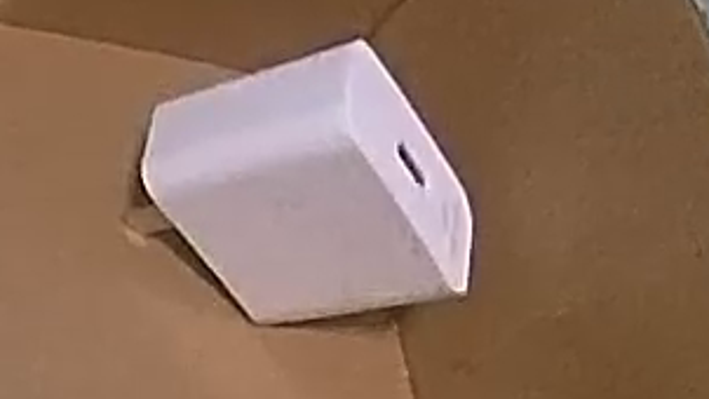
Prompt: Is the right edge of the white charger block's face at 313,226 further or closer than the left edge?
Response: closer

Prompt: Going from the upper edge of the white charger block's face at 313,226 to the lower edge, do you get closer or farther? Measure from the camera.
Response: farther

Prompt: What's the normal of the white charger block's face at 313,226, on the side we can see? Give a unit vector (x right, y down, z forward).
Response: [-0.11, 0.74, -0.67]

